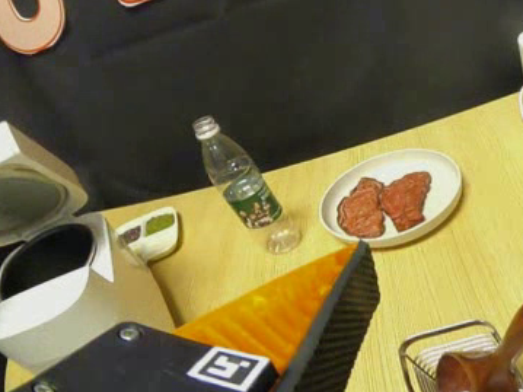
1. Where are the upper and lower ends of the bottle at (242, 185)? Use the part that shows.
(198, 119) and (292, 248)
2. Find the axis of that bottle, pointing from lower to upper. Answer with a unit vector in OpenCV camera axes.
[-0.44, -0.70, -0.57]
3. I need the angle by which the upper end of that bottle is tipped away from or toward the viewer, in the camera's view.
toward by 33°
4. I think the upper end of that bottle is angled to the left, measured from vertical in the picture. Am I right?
yep
